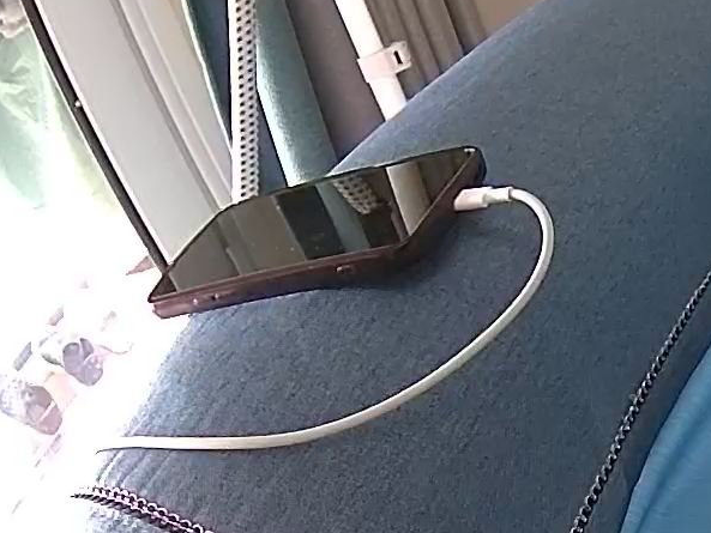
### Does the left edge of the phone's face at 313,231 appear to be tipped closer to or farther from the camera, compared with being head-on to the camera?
farther from the camera

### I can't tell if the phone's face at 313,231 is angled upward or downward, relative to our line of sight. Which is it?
upward

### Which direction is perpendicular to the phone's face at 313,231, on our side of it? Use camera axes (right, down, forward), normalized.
(-0.44, -0.79, -0.43)

